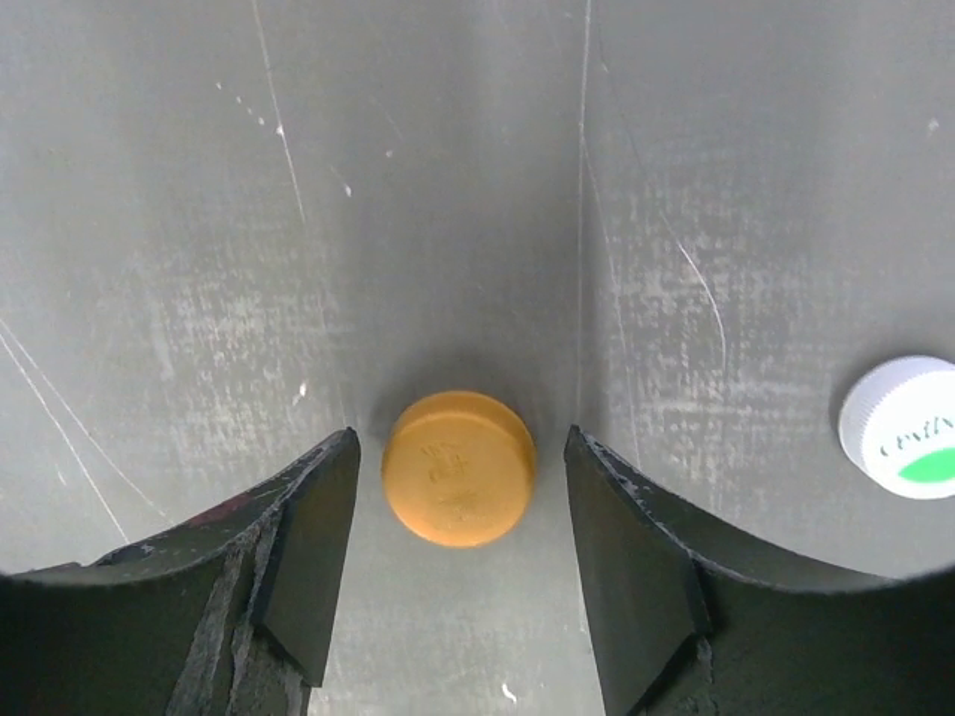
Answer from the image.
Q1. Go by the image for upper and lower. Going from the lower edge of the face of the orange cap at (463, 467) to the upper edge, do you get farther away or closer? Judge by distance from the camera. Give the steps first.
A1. Normal (right, down, forward): x=-0.11, y=0.22, z=-0.97
Result: closer

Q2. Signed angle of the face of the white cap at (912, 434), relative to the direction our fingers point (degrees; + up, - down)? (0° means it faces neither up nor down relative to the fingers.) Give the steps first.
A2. Normal (right, down, forward): x=-0.20, y=0.17, z=-0.97
Fingers: x=0.00, y=-0.76, z=0.65
Result: 39

